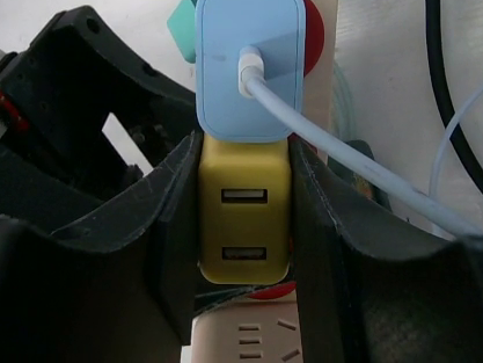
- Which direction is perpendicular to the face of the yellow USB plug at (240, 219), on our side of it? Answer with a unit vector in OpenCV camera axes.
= x=-0.06, y=0.41, z=-0.91
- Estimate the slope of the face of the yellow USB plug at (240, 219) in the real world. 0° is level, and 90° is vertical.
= 38°.
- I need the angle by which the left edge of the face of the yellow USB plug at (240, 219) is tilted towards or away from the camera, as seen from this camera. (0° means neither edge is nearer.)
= Away by 4°.
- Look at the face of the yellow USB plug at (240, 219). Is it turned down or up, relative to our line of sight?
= Down.
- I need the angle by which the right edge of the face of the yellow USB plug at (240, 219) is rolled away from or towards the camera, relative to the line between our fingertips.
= Towards by 2°.
